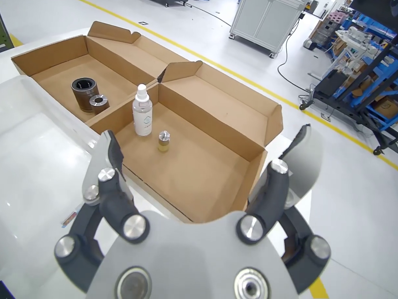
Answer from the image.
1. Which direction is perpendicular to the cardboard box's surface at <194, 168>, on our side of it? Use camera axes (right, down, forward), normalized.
(0.23, -0.50, -0.84)
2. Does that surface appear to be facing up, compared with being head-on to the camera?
yep
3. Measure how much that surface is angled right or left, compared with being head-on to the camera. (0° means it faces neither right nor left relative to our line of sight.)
13 degrees right
